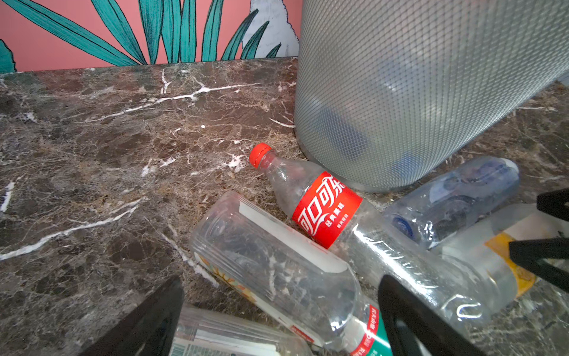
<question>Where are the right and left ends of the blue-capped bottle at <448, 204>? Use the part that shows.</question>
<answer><515, 164> and <397, 234></answer>
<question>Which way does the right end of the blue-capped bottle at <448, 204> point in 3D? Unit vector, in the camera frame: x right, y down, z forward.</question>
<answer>(0.90, -0.35, 0.26)</answer>
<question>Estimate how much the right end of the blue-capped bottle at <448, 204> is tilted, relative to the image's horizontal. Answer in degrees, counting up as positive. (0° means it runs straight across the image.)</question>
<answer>31</answer>
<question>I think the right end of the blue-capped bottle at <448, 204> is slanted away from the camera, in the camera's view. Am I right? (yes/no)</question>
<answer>yes</answer>
